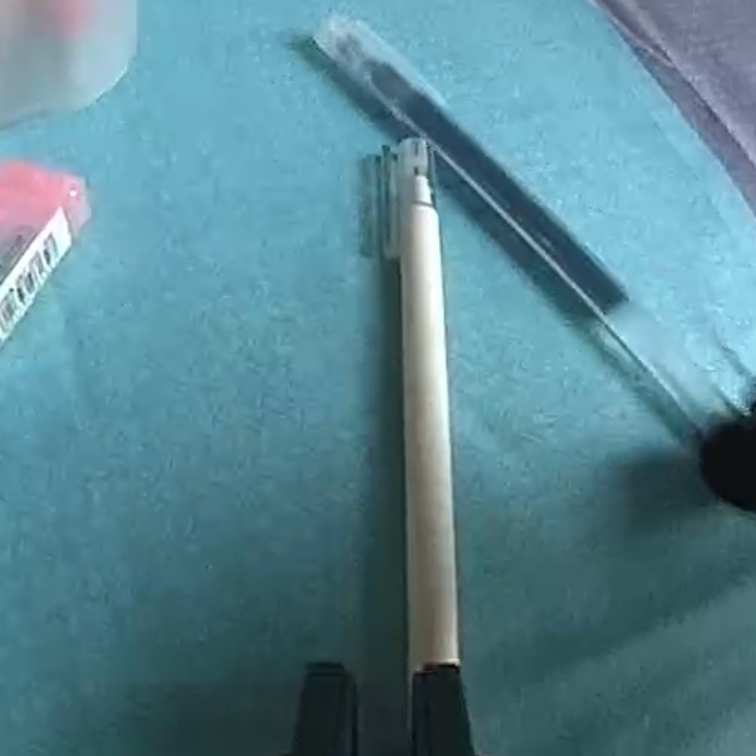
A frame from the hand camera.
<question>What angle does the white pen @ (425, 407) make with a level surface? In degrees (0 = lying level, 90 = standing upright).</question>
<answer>0°</answer>
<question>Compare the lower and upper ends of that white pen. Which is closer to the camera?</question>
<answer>lower</answer>
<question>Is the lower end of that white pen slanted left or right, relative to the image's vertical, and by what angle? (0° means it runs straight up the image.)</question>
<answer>right by 3°</answer>
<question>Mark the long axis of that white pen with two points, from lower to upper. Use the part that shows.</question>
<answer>(436, 675) and (412, 139)</answer>
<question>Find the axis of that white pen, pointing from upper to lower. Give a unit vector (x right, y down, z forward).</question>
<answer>[0.01, 0.85, -0.52]</answer>
